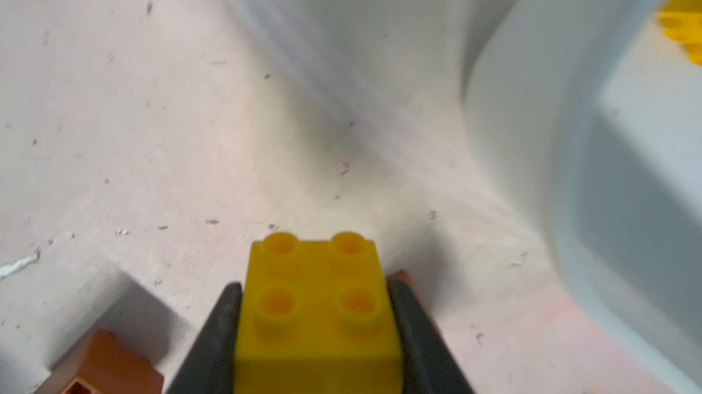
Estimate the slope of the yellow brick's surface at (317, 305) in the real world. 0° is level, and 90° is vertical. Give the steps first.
Normal (right, down, forward): (0.00, -0.78, -0.63)
Up: (0.23, 0.44, -0.87)
Result: 78°
